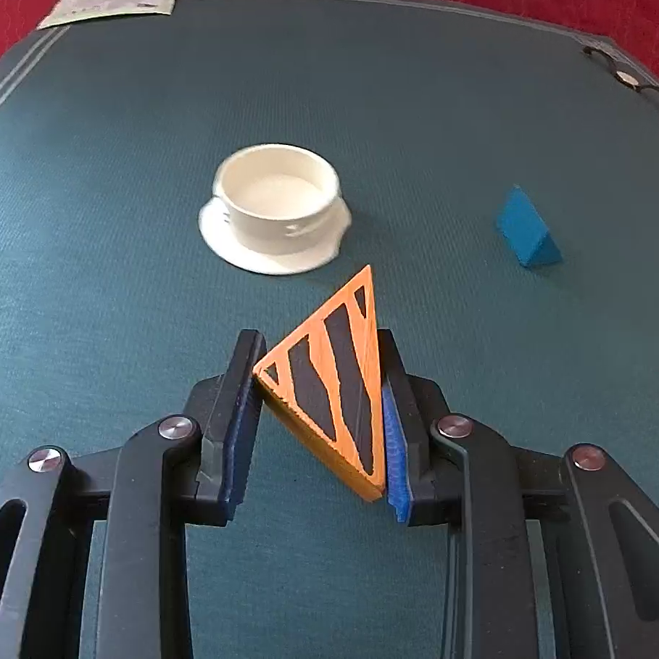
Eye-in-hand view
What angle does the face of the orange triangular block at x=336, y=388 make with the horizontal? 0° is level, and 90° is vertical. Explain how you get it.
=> Normal (right, down, forward): [0.06, -0.41, -0.91]
Up: [0.11, -0.53, -0.84]
Result: 9 deg
